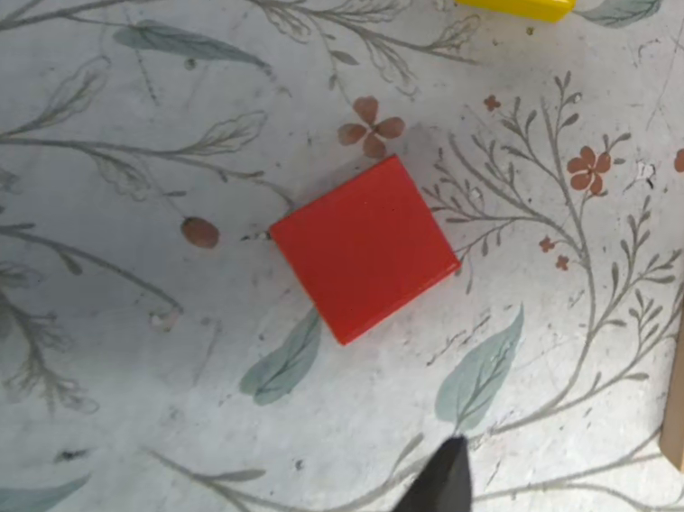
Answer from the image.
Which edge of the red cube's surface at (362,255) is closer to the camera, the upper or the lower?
The upper edge
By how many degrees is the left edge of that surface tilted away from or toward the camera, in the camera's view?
2 degrees away from the camera
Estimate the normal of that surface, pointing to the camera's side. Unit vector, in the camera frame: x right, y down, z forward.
x=-0.06, y=0.14, z=-0.99
